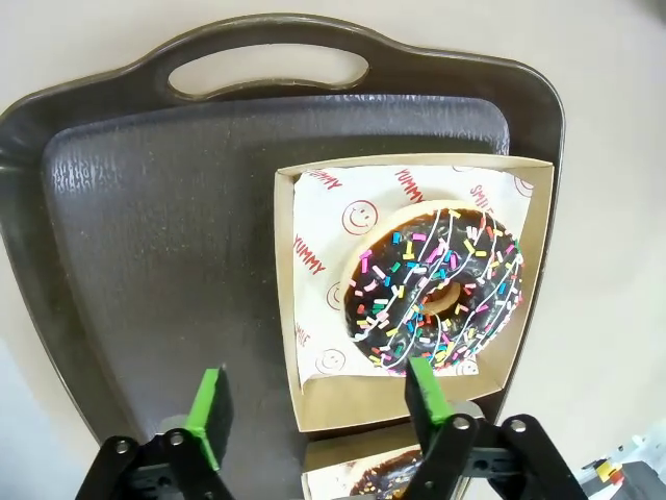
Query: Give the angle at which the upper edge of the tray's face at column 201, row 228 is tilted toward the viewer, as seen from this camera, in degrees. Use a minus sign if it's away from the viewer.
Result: 21
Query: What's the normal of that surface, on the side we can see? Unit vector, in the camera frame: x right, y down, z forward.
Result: [0.20, 0.41, -0.89]
